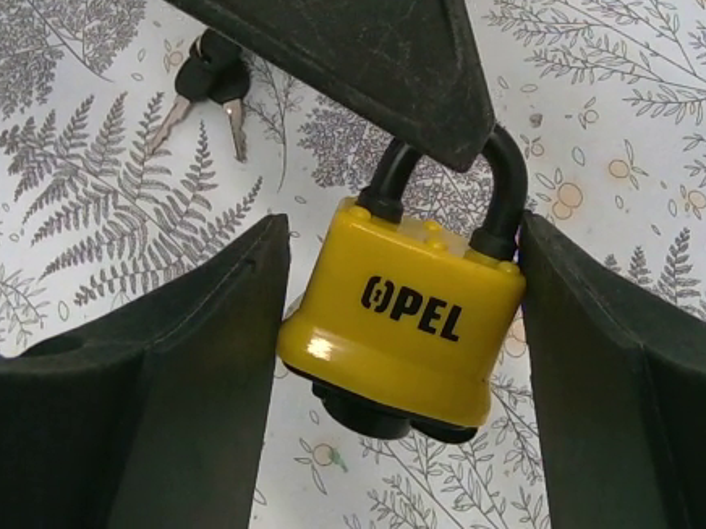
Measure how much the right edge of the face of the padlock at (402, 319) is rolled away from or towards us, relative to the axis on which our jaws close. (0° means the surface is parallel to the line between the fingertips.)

away by 2 deg

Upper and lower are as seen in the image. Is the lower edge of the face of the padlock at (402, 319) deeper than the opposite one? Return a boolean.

true

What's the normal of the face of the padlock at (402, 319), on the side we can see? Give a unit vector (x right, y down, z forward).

(-0.07, 0.16, -0.98)

